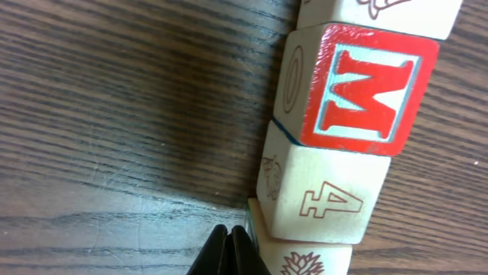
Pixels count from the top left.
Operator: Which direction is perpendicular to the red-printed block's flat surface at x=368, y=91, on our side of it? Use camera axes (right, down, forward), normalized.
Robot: (0.10, 0.30, -0.95)
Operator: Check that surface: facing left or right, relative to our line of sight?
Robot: Right.
